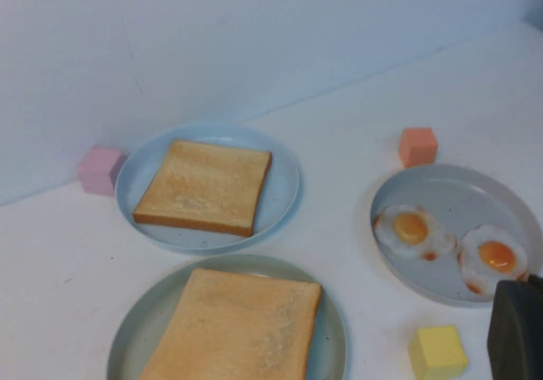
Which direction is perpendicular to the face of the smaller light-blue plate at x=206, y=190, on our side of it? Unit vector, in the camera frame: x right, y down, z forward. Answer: x=0.04, y=-0.68, z=-0.73
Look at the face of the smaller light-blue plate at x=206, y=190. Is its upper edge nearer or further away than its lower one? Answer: Further away.
